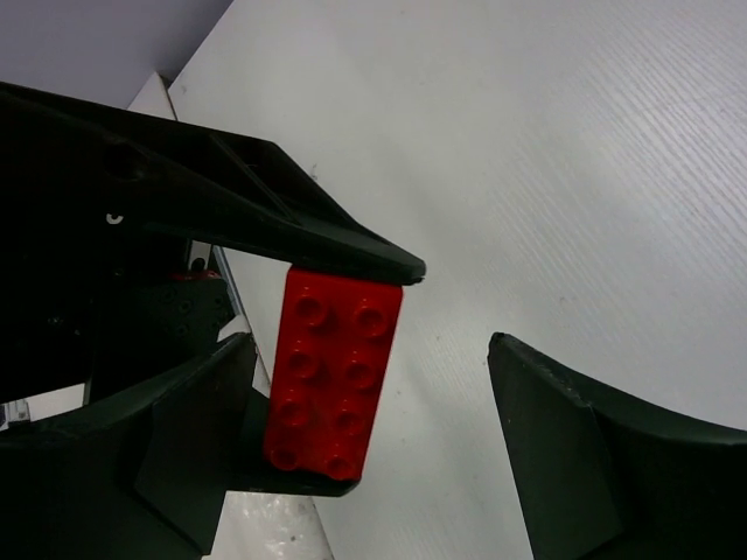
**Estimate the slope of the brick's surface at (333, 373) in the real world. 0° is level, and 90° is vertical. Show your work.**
Normal (right, down, forward): x=-0.03, y=0.27, z=-0.96
Up: x=-0.56, y=-0.12, z=-0.82
Result: 39°

